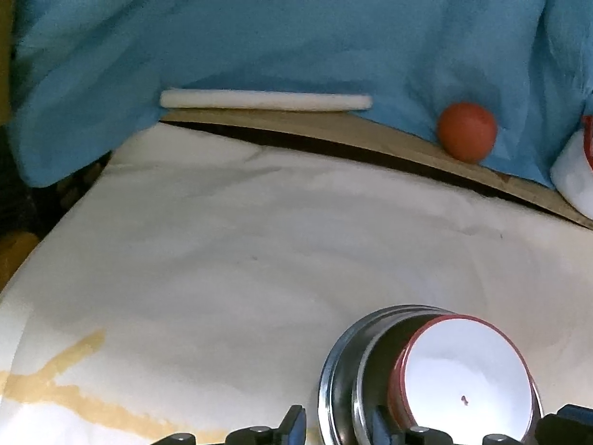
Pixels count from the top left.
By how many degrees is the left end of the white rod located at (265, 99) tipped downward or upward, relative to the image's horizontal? Up by 1 deg
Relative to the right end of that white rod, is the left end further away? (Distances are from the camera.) No
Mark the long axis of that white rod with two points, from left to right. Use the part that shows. (160, 103) and (371, 109)
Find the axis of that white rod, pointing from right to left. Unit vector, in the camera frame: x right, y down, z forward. [-0.95, 0.04, -0.30]
